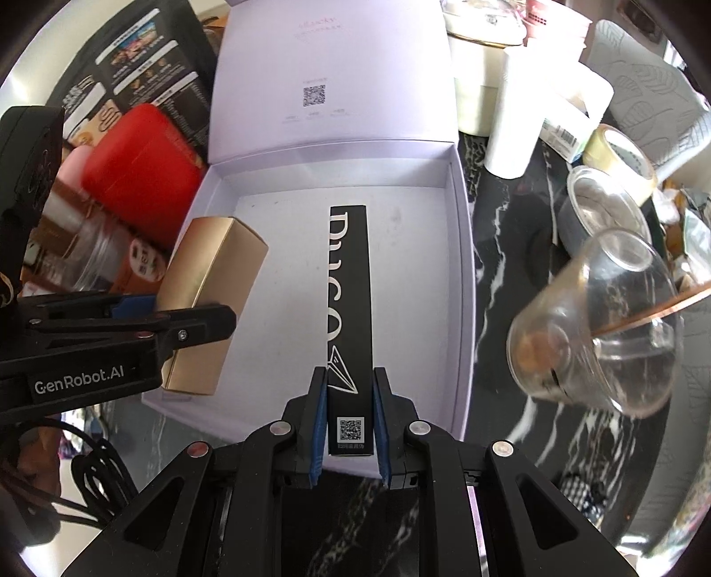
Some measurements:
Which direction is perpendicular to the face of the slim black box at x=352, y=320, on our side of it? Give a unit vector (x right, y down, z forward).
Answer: (-0.06, -0.37, -0.93)
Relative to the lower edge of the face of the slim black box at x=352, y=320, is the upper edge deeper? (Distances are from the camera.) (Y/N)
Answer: Y
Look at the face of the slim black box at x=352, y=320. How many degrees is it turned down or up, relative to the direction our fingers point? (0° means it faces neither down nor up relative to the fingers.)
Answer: up by 34°
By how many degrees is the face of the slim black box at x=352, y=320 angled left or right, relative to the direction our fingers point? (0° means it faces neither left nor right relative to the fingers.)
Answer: left by 6°
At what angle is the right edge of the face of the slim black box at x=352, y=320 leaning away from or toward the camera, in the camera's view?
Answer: toward the camera by 4°
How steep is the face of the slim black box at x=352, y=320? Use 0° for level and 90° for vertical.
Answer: 6°
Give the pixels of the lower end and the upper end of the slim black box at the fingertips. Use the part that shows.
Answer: x=352, y=455 and x=346, y=205
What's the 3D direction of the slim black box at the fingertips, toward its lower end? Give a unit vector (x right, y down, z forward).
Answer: (0.03, 0.92, -0.38)
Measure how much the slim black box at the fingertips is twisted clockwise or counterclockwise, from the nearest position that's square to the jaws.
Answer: counterclockwise by 2°
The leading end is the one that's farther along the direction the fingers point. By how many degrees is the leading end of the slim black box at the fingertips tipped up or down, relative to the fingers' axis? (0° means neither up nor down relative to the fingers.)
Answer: up by 56°
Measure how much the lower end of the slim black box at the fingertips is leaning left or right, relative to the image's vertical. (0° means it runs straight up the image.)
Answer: right by 1°
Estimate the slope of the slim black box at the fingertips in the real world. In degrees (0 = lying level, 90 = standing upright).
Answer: 3°
